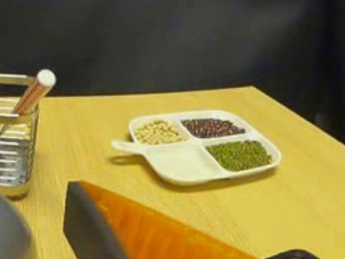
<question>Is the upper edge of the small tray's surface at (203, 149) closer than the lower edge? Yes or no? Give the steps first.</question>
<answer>Normal (right, down, forward): x=0.13, y=-0.86, z=-0.50
Result: no</answer>
